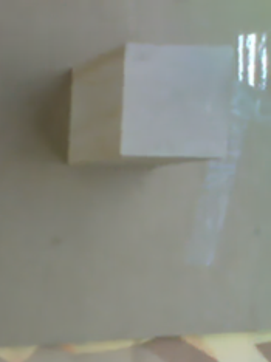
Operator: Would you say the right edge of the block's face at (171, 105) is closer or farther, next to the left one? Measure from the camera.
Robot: farther
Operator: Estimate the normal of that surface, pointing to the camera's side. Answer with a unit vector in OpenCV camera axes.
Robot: [0.50, -0.04, -0.87]
